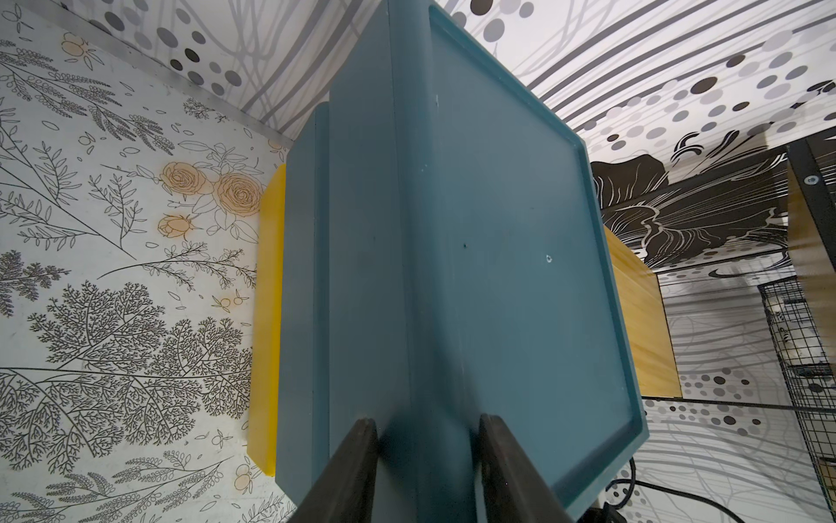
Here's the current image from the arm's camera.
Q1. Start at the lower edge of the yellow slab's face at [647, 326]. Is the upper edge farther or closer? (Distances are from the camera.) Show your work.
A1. Normal (right, down, forward): x=0.64, y=-0.23, z=-0.73
Result: farther

